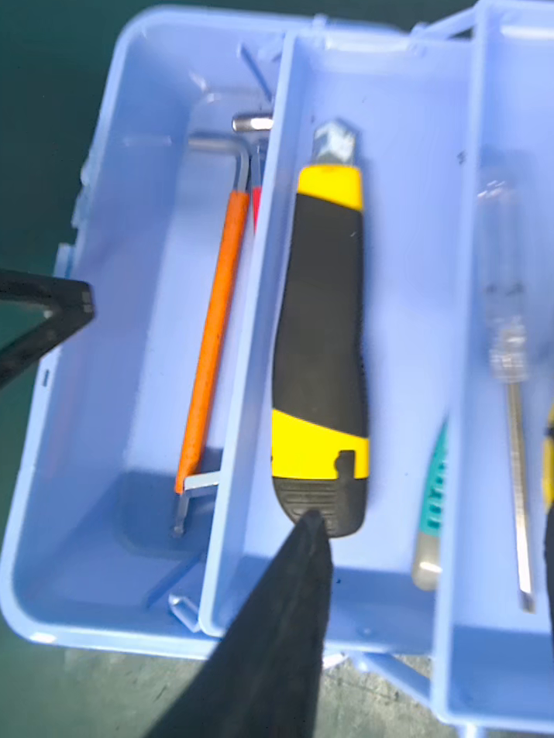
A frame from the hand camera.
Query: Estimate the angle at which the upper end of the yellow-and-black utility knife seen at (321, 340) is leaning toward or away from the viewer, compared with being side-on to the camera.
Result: 5° away from the viewer
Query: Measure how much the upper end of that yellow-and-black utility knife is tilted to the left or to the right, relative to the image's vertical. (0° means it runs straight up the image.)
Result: 2° to the right
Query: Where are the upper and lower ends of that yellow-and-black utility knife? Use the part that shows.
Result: (328, 162) and (314, 539)
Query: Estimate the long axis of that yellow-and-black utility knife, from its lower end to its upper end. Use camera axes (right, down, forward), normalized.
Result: [0.03, -1.00, 0.03]
